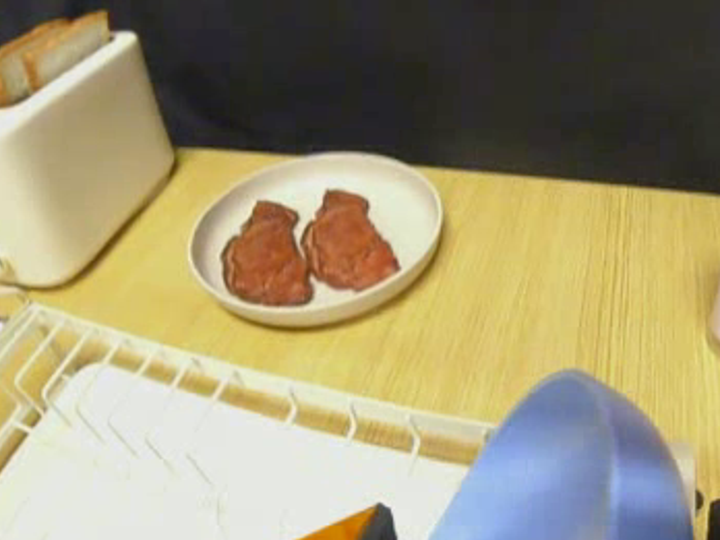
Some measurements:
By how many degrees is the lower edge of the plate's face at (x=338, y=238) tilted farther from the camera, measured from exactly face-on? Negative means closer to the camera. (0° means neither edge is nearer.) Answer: -51
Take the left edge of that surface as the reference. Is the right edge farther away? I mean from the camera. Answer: no
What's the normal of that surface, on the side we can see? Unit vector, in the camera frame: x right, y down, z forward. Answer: [-0.15, -0.73, -0.67]
